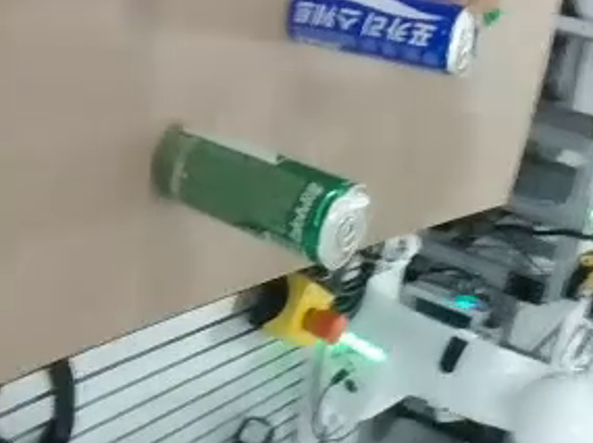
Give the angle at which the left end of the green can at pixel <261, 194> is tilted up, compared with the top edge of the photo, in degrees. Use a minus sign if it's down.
19
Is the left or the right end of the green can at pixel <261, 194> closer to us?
right
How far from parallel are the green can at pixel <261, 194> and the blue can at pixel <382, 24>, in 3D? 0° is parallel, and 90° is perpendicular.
1°
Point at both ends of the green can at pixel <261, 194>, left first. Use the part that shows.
<153, 158> and <368, 232>
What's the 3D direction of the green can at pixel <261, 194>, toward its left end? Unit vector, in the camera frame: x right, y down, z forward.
[-0.82, -0.31, 0.48]
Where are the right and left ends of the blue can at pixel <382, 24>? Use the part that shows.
<475, 45> and <288, 7>
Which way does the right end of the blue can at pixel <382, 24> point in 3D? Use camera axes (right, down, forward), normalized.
[0.82, 0.29, -0.49]
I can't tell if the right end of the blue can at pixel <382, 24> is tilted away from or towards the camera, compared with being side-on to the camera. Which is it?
towards
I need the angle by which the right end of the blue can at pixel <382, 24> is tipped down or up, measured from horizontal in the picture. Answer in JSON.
{"direction": "down", "degrees": 12}
